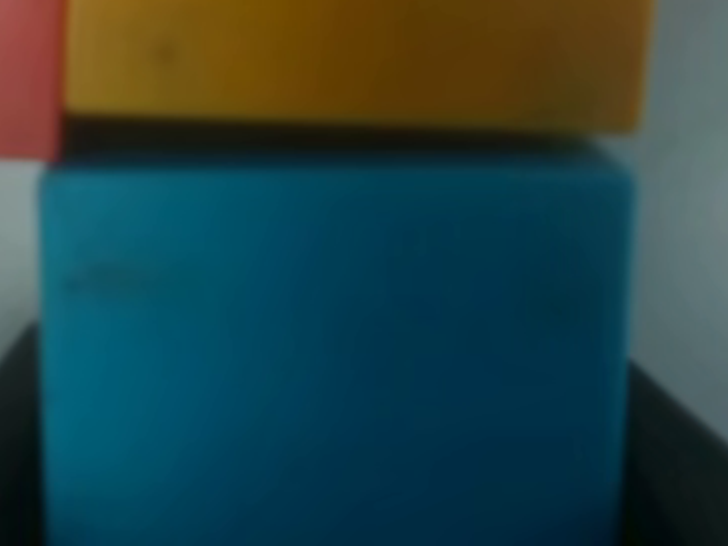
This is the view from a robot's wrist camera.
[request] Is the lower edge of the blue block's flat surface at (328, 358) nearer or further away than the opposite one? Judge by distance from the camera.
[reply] further away
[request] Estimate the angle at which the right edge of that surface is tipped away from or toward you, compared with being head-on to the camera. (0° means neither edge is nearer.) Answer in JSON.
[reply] {"direction": "away", "degrees": 7}
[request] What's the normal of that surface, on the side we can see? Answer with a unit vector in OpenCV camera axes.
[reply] (0.14, 0.35, -0.93)
